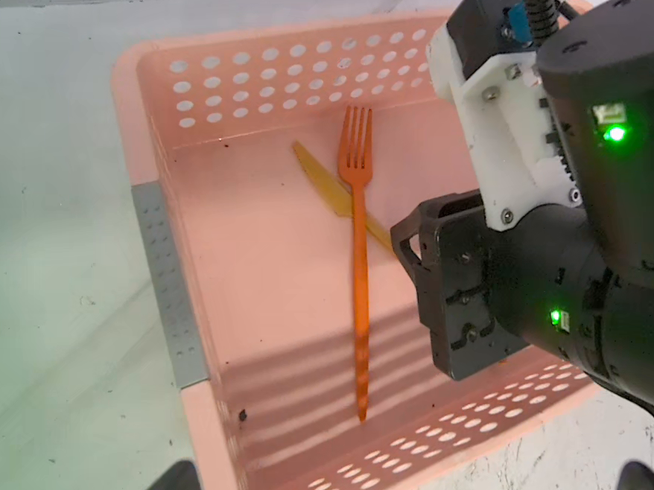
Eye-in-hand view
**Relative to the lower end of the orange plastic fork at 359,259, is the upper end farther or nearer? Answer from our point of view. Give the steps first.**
Ends: upper 354,106; lower 364,421
Axis, lower to upper (right, down, forward): [-0.02, -0.96, 0.29]
Result: Farther.

